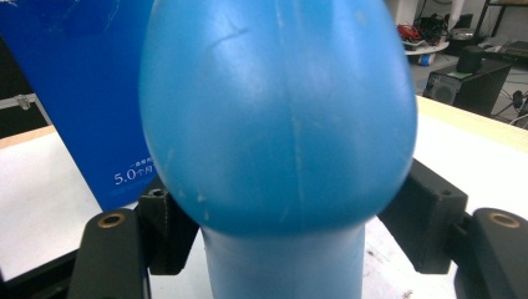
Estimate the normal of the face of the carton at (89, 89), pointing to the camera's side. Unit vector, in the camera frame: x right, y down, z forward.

(0.48, 0.45, -0.76)

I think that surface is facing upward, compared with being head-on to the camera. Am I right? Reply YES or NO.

NO

